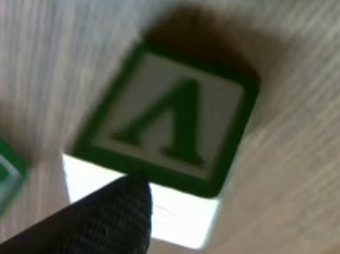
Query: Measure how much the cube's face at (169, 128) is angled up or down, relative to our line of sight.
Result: 17 deg up.
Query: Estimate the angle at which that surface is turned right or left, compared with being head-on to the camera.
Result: 1 deg left.
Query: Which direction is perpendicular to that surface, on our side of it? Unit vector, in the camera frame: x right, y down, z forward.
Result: (-0.02, -0.29, -0.96)
